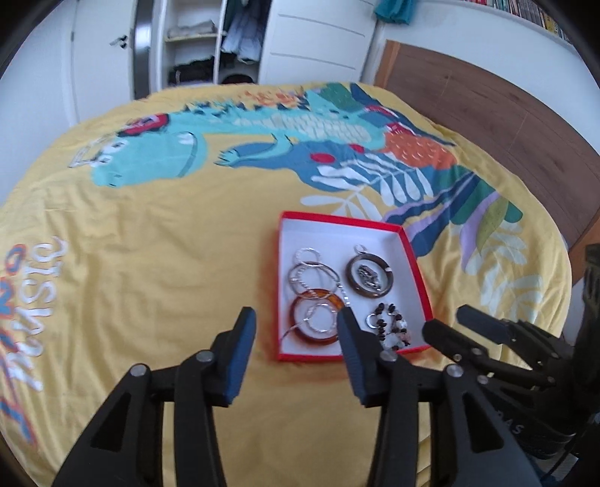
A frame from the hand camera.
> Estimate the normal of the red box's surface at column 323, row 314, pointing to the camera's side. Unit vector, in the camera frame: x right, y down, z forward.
[0.18, -0.64, -0.75]
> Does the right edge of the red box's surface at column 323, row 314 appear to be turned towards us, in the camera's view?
No.
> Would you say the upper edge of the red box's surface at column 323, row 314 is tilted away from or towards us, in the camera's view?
Away.
